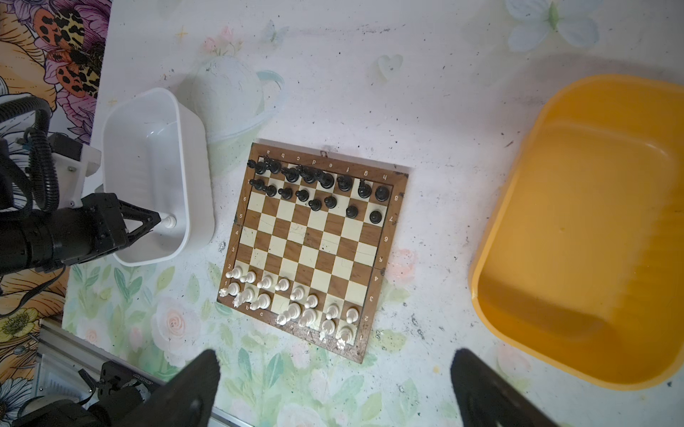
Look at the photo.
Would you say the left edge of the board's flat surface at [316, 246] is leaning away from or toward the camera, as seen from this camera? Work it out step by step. Normal (right, down, forward): [-0.25, -0.08, -0.97]
Result: Away.
